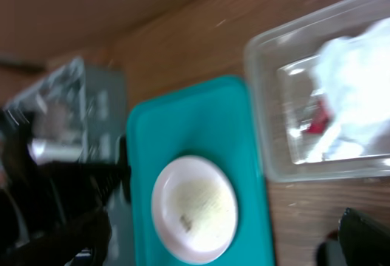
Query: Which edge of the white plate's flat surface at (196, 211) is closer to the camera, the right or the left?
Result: the right edge
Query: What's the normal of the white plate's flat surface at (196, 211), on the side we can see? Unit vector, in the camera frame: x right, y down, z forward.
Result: x=-0.59, y=-0.06, z=-0.81
